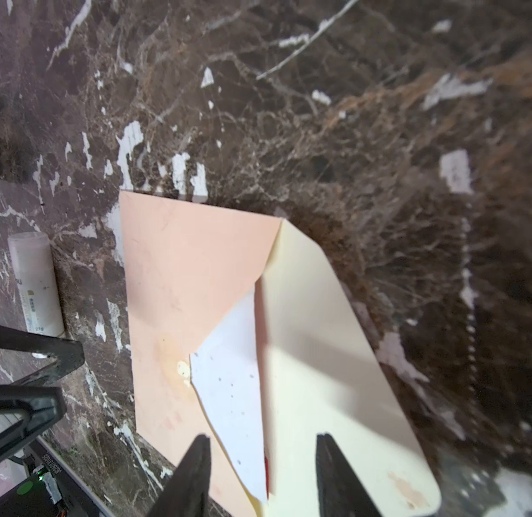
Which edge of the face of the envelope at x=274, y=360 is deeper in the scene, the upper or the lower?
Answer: the lower edge
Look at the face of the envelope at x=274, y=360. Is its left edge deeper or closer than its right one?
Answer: deeper
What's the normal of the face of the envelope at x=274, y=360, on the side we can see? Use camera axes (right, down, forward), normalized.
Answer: (-0.54, 0.22, -0.82)
